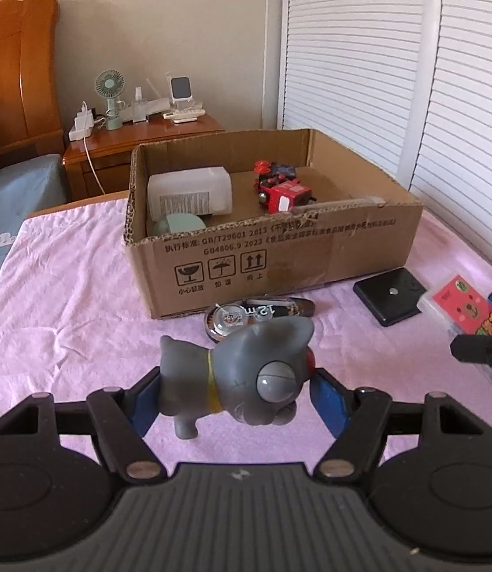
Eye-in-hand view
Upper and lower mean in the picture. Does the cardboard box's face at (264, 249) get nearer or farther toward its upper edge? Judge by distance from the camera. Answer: nearer
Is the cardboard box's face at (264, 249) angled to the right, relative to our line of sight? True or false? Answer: true
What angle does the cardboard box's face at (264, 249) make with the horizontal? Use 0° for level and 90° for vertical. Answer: 90 deg
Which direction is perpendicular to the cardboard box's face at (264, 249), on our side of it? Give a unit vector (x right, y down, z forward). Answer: (0.28, 0.64, -0.71)
